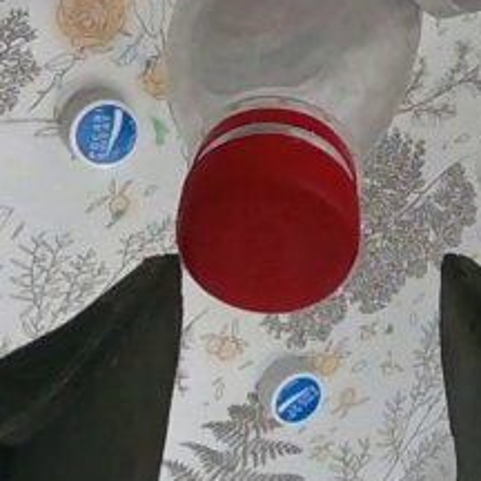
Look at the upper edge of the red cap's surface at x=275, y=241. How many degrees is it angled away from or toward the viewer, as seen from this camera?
30° toward the viewer
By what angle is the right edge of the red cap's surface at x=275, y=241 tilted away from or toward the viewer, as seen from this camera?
3° away from the viewer
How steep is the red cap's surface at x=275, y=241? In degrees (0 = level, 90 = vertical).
23°
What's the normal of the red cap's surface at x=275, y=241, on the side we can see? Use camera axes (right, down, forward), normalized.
x=0.02, y=0.50, z=-0.87
